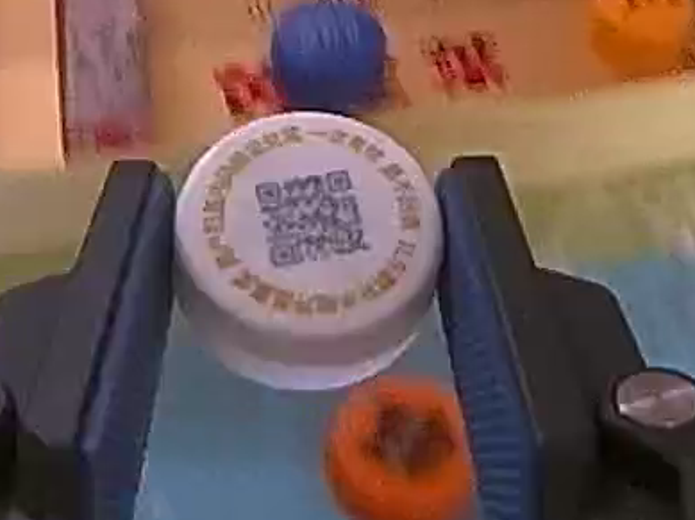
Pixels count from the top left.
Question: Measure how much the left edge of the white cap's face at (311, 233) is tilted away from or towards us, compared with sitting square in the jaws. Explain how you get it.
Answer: Normal (right, down, forward): [0.03, -0.49, -0.87]
Line between the fingertips: [1.00, 0.00, 0.05]
Result: away from us by 1 deg

